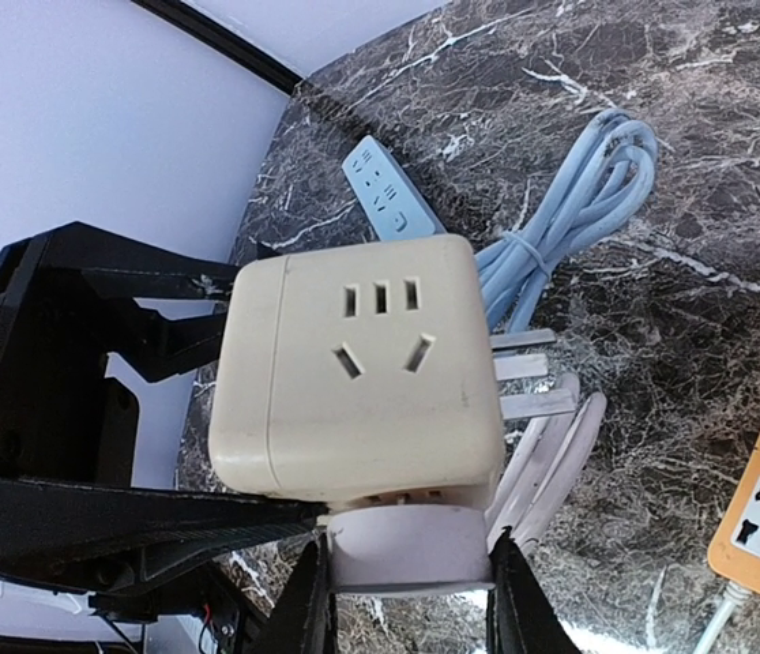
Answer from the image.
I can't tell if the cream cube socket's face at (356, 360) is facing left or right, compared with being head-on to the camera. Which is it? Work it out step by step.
Normal (right, down, forward): x=-0.16, y=-0.55, z=-0.82
Result: Left.
